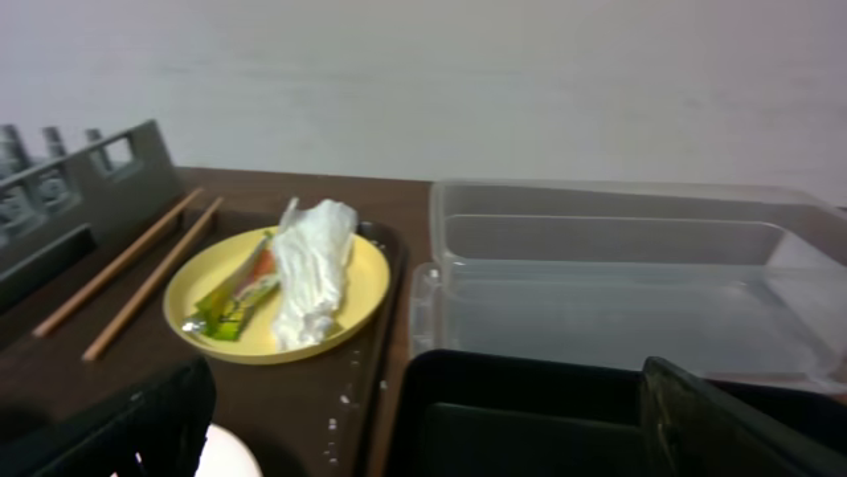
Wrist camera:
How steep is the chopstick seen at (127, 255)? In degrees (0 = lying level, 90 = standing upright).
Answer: 3°.
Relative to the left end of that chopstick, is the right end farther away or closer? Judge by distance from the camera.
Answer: Farther away.
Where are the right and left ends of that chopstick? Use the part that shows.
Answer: (201, 188) and (38, 337)
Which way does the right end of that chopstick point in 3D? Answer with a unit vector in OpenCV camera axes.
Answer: x=0.06, y=-0.54, z=0.84
